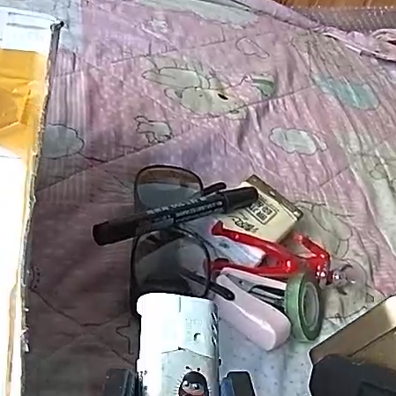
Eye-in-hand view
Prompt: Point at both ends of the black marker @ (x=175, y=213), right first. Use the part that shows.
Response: (x=258, y=191) and (x=93, y=236)

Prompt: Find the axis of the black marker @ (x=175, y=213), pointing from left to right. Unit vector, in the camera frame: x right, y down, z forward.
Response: [0.77, -0.20, 0.60]

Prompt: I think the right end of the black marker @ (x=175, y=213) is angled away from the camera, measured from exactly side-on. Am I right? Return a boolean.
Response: True

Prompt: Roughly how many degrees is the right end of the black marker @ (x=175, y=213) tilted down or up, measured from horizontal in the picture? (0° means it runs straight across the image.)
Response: Up by 15 degrees

